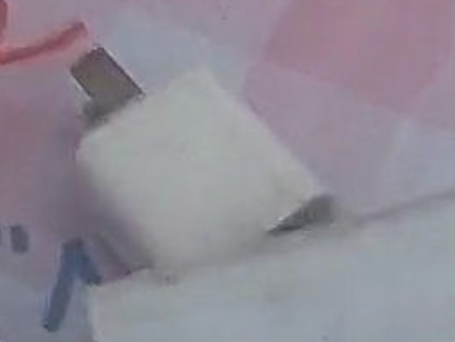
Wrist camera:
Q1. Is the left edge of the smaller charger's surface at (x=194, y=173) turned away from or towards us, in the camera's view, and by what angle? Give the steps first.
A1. Normal (right, down, forward): (-0.12, -0.52, -0.85)
Result: Away from us by 9 degrees.

